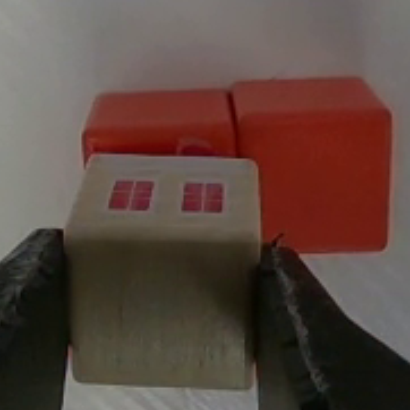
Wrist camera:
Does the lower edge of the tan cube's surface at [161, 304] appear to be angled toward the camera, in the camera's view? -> No.
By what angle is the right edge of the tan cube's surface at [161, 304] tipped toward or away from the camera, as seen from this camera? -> 4° toward.
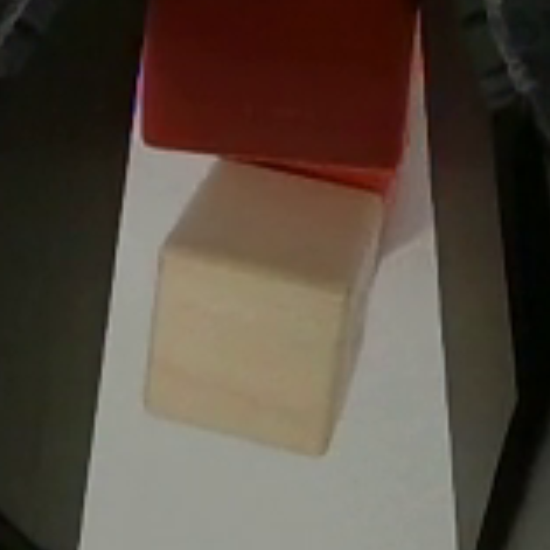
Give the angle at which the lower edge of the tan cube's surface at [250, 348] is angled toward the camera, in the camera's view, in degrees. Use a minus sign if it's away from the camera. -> -35
